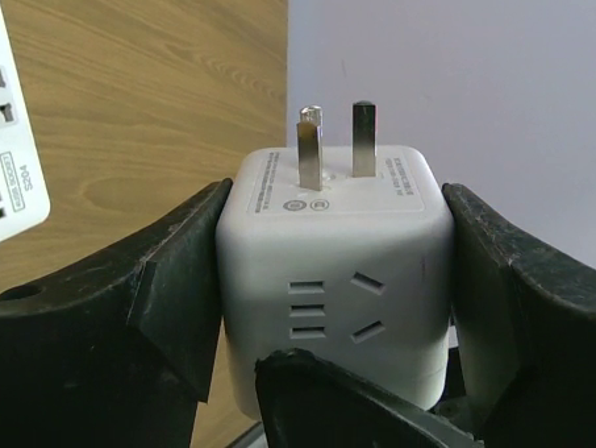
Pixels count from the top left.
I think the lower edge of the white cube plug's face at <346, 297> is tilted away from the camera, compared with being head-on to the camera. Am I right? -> Yes.
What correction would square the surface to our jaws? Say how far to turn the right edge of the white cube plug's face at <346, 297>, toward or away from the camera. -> Turn it toward the camera by 2 deg.
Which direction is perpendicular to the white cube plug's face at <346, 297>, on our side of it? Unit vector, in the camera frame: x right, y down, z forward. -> x=-0.07, y=0.41, z=-0.91
